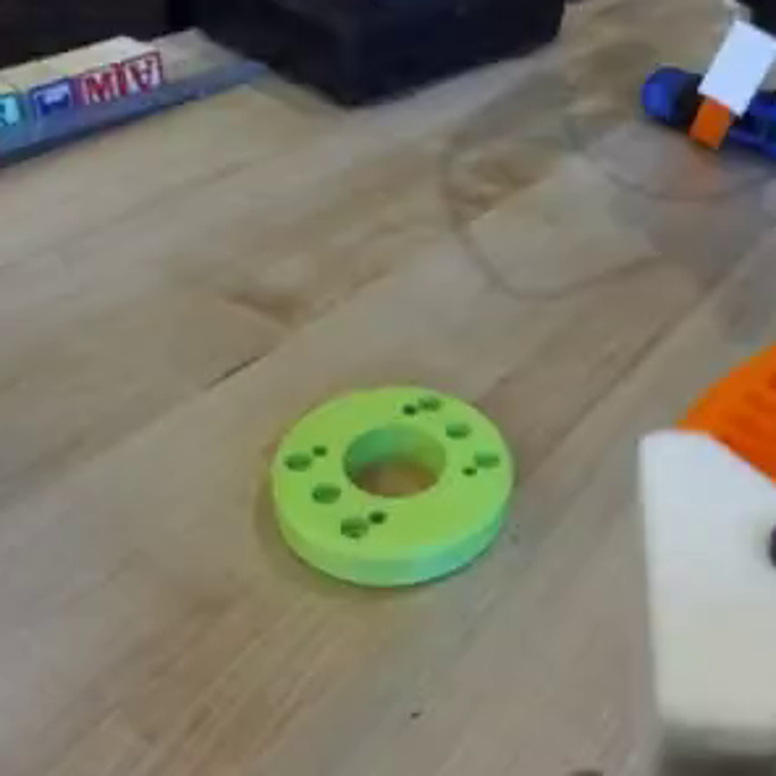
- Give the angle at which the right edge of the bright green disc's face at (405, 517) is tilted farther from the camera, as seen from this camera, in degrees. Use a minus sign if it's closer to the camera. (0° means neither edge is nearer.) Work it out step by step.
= Normal (right, down, forward): [0.00, -0.75, -0.66]
Result: 1
